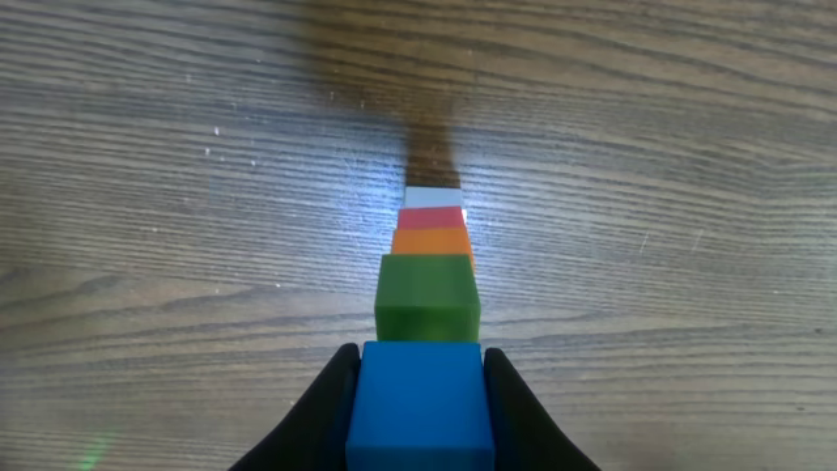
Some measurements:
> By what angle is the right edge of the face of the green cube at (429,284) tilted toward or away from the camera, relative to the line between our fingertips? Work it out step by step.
Normal (right, down, forward): (-0.06, -0.80, -0.60)
Line between the fingertips: (1.00, 0.00, -0.08)
Result: 0°
